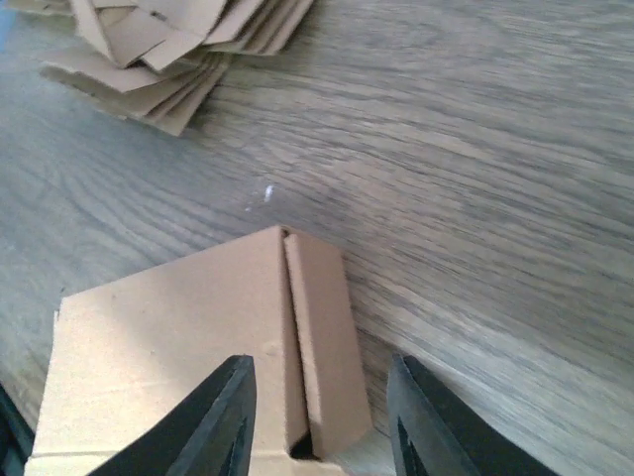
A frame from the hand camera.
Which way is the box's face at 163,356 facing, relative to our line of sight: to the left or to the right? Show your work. Normal (right, down, forward): x=-0.49, y=-0.29, z=-0.82
Result: to the left
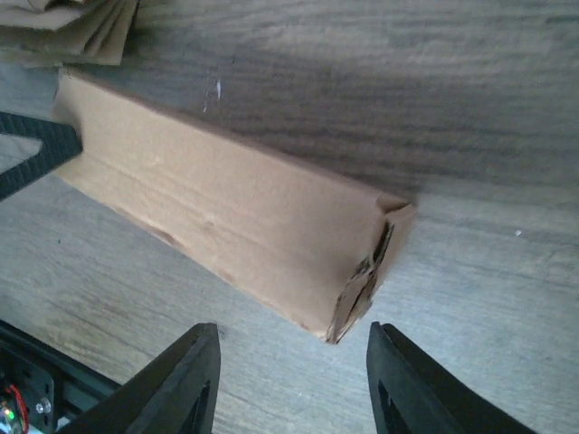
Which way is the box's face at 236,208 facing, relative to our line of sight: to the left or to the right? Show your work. Normal (right, down, forward): x=-0.40, y=-0.03, z=-0.91
Result: to the left
